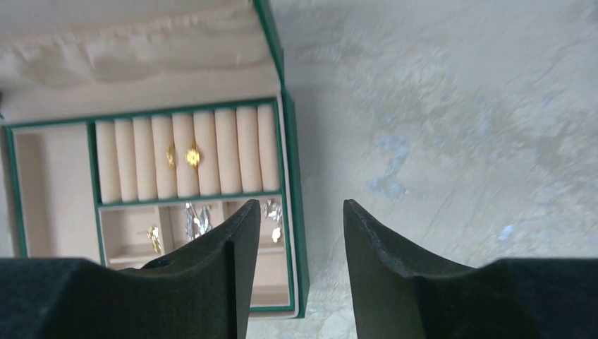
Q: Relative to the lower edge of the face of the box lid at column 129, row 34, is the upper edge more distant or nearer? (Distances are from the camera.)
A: nearer
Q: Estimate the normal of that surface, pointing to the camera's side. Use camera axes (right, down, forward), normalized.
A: [0.06, 0.94, -0.33]
